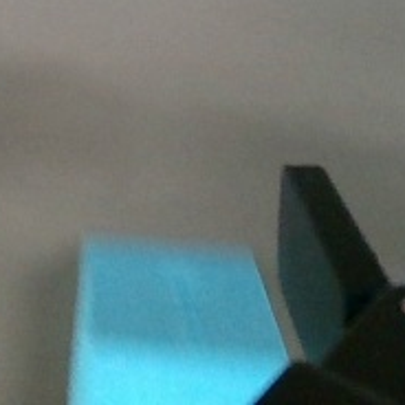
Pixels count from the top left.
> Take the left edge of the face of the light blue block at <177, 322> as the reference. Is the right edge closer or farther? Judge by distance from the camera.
farther
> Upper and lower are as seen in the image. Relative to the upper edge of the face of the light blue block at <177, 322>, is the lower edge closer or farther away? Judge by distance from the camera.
closer
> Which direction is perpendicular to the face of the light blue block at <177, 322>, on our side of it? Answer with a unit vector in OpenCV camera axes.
(0.15, -0.87, -0.47)
